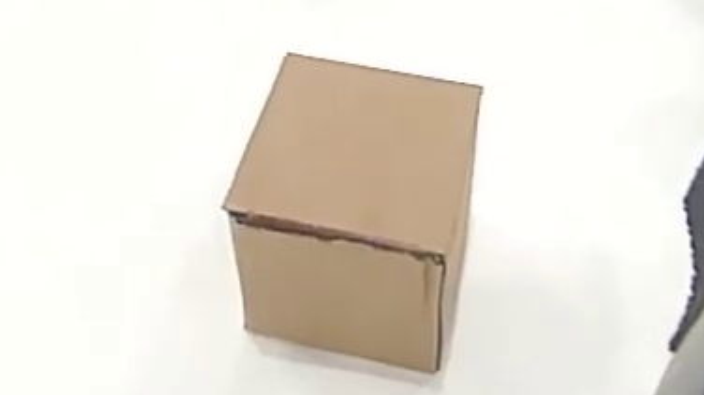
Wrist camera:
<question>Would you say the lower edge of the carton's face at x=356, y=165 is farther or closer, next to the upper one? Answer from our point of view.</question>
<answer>closer</answer>
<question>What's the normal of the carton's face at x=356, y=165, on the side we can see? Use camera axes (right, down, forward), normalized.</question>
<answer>[-0.01, -0.58, -0.82]</answer>
